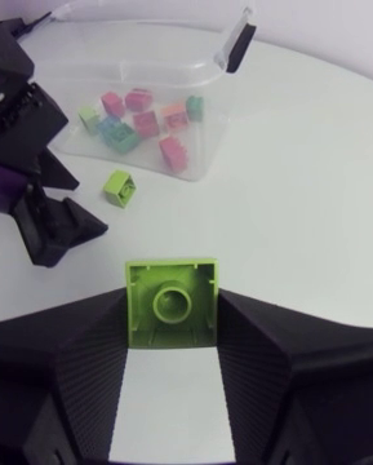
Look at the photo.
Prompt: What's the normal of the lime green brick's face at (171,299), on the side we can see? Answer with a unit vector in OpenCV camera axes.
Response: x=0.04, y=-0.06, z=-1.00

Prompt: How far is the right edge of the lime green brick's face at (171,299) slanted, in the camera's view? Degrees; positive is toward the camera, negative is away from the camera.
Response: 0

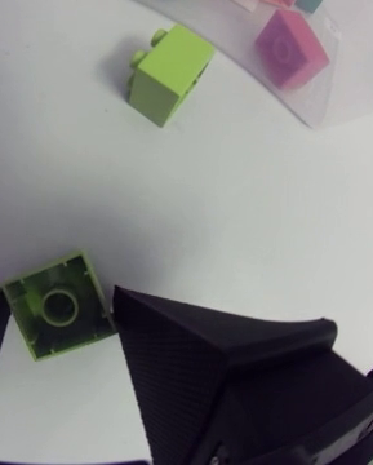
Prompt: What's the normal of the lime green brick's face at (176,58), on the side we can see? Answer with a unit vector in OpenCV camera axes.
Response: x=0.32, y=0.00, z=-0.95

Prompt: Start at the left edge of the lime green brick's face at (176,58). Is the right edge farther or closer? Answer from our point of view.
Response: Farther.

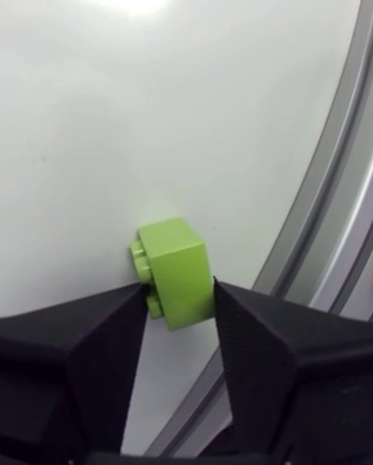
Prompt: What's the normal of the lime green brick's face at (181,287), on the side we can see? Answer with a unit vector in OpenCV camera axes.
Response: x=0.20, y=0.25, z=-0.95

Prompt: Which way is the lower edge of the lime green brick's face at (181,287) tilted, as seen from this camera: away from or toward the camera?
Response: Away from the camera.

